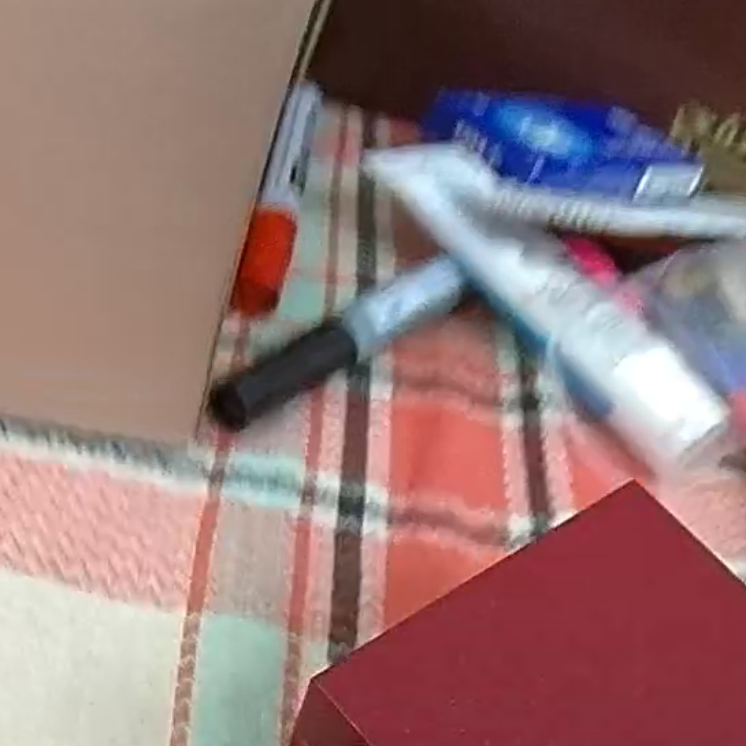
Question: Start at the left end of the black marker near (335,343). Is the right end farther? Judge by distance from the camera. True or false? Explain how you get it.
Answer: Ends: right (460,273); left (212,417)
Axis, left to right (right, down, forward): (0.62, -0.39, 0.68)
Result: True

